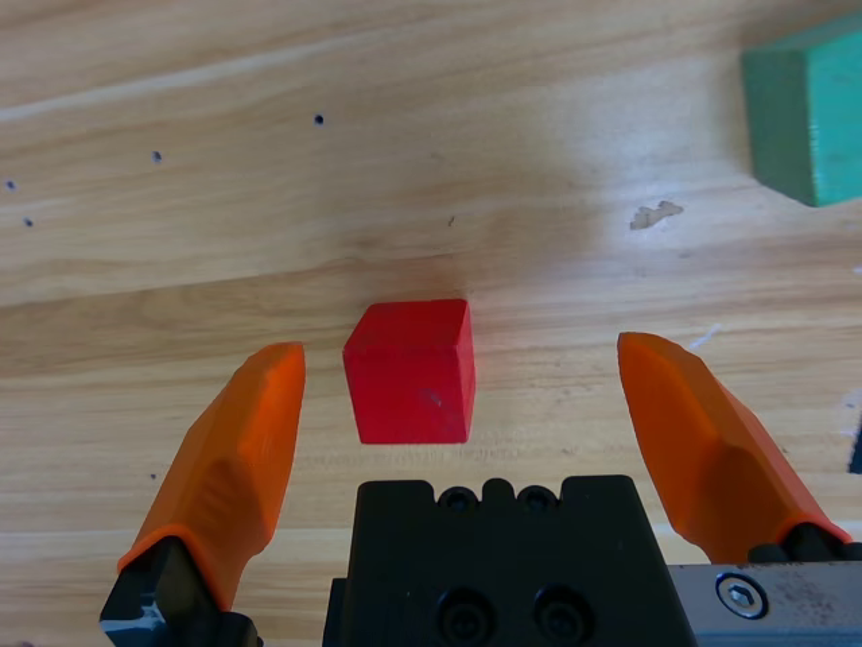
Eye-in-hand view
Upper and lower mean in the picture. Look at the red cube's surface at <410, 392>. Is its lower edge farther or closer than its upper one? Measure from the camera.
Farther.
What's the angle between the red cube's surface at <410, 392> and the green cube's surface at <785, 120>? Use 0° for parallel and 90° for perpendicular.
90°.
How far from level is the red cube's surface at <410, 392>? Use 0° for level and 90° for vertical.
2°.
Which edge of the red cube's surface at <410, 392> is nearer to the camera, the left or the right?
Right.
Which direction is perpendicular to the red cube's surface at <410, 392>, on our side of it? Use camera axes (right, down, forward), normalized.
x=-0.15, y=0.40, z=-0.90
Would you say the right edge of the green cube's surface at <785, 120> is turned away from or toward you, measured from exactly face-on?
Toward.
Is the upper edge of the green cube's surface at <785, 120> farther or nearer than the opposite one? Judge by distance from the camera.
Nearer.
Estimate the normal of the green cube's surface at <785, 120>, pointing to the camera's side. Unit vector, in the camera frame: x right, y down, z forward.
x=-0.94, y=0.23, z=0.26
